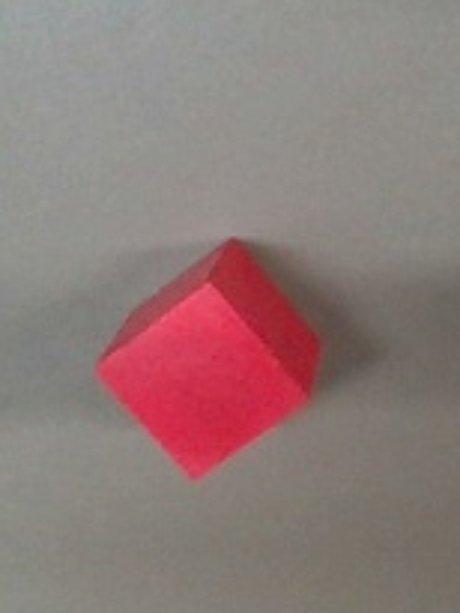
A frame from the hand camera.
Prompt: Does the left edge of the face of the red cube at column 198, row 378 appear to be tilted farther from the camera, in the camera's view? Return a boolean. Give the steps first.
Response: Normal (right, down, forward): (-0.15, 0.25, -0.96)
Result: True

